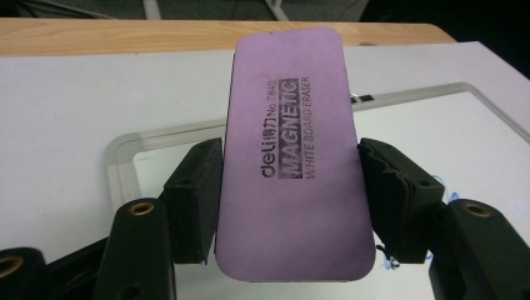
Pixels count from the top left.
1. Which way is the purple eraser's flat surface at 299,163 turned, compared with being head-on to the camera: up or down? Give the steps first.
Normal (right, down, forward): x=-0.12, y=-0.39, z=-0.91
Result: up
